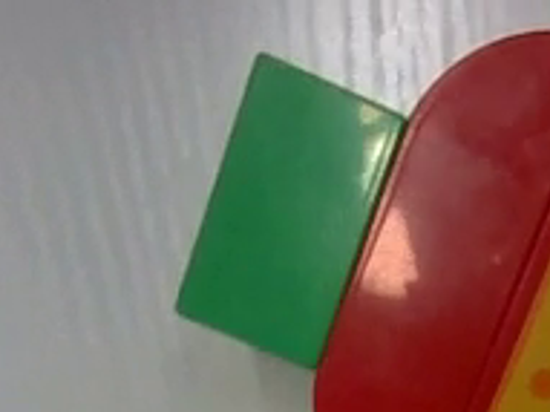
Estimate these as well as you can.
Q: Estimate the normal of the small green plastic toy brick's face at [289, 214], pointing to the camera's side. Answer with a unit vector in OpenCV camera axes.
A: x=-0.21, y=-0.09, z=-0.97
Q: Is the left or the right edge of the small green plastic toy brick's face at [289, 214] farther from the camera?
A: the left edge
